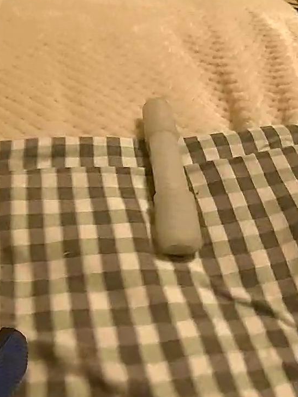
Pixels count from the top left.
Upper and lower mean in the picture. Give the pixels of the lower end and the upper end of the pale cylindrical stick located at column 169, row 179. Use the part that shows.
column 181, row 261 and column 156, row 97
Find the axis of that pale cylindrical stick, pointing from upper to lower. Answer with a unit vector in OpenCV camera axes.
(0.08, 0.78, -0.62)
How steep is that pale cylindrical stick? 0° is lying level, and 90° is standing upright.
4°
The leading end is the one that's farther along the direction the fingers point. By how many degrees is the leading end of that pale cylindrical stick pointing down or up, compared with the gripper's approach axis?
42° up
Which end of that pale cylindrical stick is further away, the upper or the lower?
upper
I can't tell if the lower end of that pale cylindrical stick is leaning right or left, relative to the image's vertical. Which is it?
right
